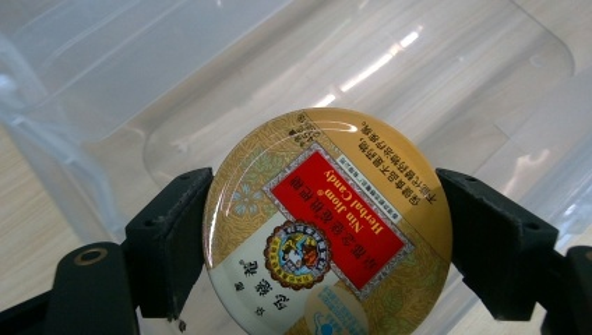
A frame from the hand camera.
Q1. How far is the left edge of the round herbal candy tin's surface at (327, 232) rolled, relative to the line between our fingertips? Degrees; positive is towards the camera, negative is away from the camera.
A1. 1

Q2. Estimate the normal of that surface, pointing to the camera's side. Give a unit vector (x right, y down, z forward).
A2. x=0.02, y=-0.14, z=-0.99

